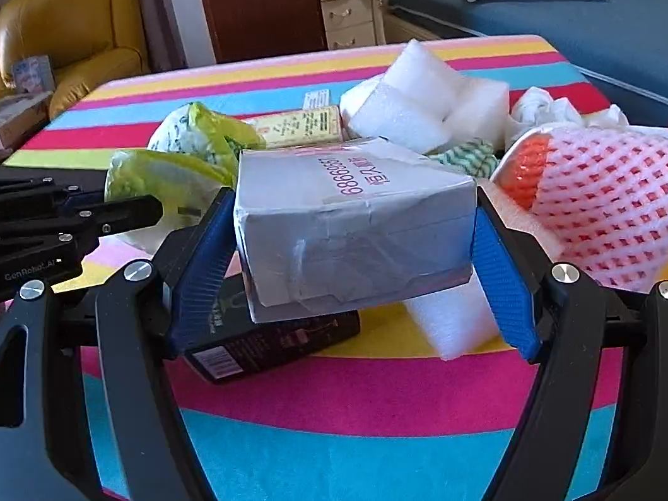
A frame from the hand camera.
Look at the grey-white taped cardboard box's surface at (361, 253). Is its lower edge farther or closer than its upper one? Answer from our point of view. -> farther
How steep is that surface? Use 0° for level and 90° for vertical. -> 77 deg
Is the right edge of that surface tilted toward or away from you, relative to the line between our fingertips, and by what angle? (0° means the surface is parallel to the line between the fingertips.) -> 13 deg away from me
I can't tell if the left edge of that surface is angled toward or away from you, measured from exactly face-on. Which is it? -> toward me
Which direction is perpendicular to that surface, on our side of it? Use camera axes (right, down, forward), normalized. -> [0.18, 0.51, -0.84]
